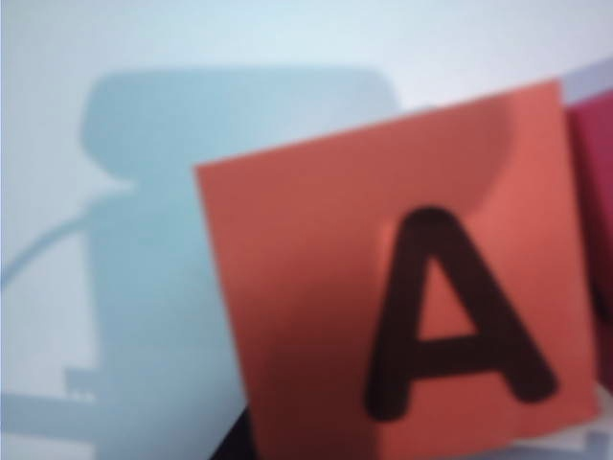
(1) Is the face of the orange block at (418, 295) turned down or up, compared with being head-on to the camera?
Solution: Down.
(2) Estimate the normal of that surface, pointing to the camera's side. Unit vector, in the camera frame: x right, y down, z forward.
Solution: (-0.09, 0.17, -0.98)
